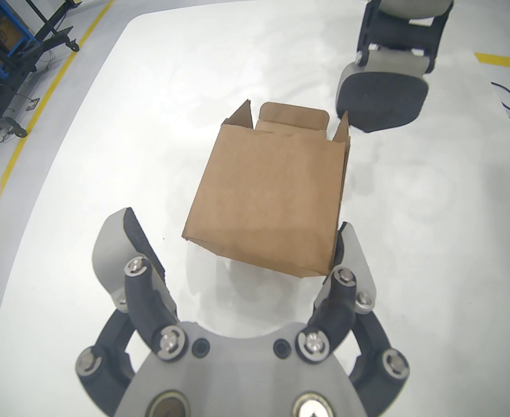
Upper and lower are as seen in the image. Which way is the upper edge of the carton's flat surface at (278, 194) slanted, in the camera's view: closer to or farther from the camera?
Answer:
Farther from the camera.
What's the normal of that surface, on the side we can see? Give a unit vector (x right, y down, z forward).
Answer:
x=0.04, y=-0.35, z=-0.93
